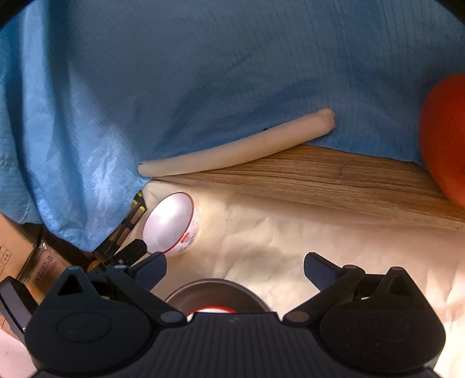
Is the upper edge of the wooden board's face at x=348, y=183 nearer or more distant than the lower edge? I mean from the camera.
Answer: More distant
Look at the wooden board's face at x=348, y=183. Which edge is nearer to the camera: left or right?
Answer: Right
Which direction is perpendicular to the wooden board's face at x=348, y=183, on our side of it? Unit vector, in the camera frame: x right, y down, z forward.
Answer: x=-0.54, y=-0.52, z=-0.66
